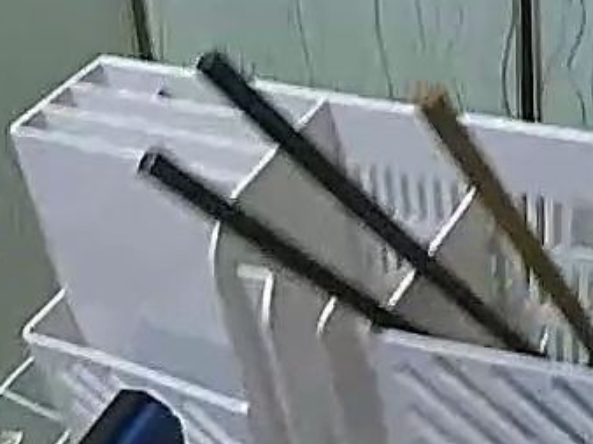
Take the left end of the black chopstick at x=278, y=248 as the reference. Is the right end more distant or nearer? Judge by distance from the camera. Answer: more distant
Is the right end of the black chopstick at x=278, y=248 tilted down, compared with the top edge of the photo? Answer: yes
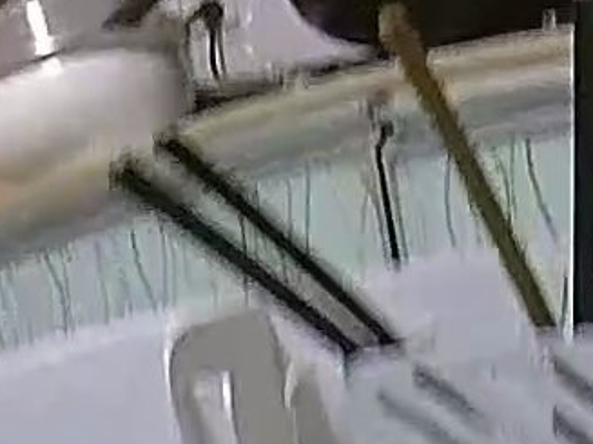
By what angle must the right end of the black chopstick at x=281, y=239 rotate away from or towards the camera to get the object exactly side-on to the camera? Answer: 0 deg
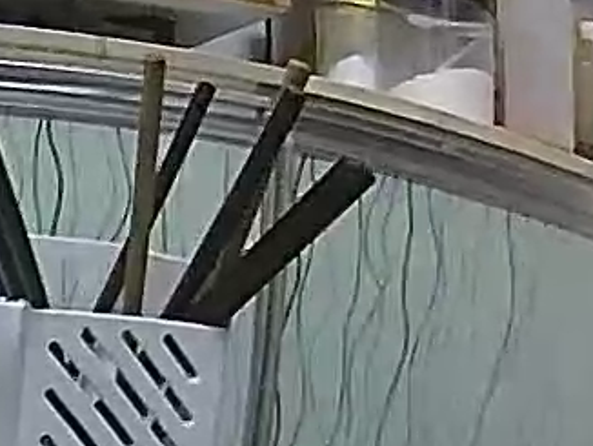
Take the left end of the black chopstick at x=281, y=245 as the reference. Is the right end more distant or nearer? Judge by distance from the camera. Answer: nearer
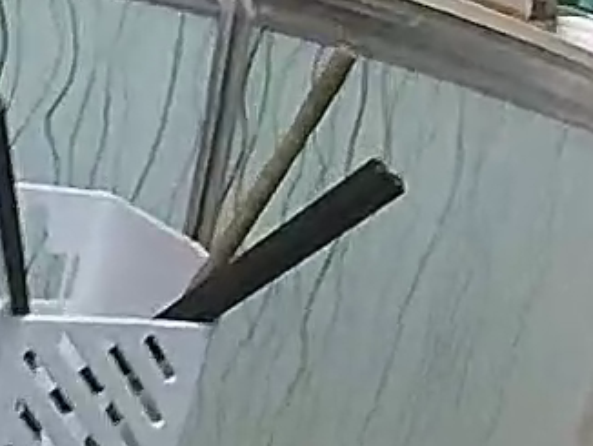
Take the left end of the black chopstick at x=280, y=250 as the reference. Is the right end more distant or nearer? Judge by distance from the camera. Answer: nearer
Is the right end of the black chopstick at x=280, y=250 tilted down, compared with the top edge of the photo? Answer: no
